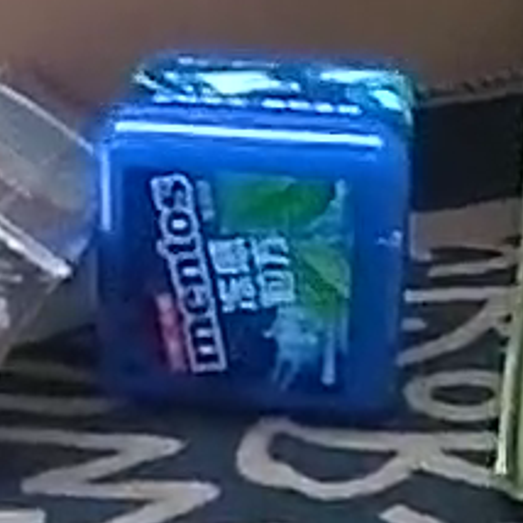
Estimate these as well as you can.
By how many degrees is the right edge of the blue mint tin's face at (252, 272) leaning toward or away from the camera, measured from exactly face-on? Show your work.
Normal (right, down, forward): [-0.08, 0.30, -0.95]
Result: 5° toward
